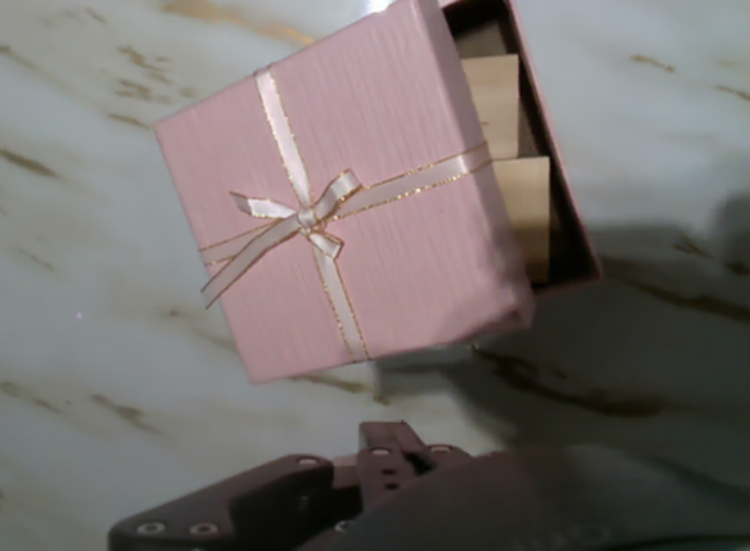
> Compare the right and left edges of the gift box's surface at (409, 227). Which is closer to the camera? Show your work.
Normal (right, down, forward): (-0.30, 0.27, -0.92)
Result: right
